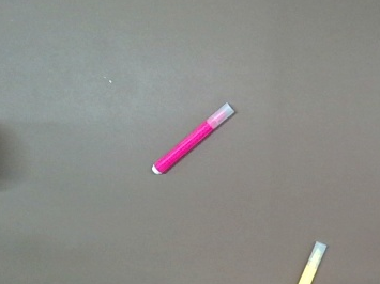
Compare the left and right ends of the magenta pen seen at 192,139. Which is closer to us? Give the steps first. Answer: Ends: left 153,172; right 231,107
Axis, right to left (right, down, forward): [-0.75, 0.64, 0.16]
Result: Right
